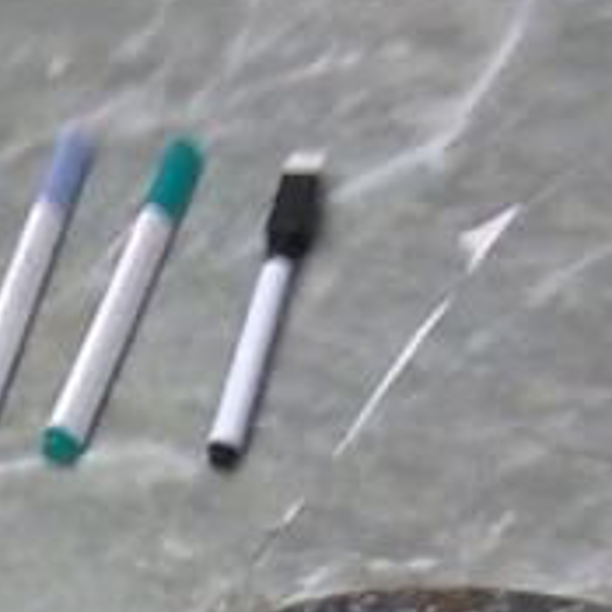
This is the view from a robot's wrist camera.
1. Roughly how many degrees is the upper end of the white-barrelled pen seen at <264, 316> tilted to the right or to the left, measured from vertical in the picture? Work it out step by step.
Ends: upper <313, 154>; lower <219, 467>
Result: Right by 17 deg
